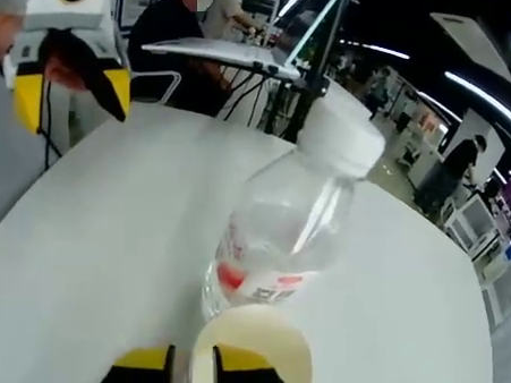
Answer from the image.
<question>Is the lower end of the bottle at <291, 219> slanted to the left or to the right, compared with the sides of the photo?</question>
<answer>left</answer>
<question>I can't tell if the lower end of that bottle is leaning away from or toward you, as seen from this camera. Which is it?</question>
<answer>away</answer>
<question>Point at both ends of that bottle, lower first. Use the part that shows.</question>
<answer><206, 319> and <364, 111></answer>
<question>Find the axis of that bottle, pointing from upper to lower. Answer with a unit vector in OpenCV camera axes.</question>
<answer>(-0.46, 0.76, 0.45)</answer>
